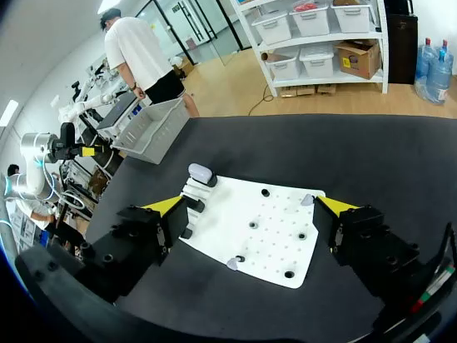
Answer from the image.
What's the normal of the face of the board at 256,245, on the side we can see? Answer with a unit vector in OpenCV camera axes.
(-0.47, -0.51, -0.72)
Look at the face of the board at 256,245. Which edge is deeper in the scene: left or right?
the left edge
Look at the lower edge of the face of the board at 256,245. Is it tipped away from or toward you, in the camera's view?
toward me
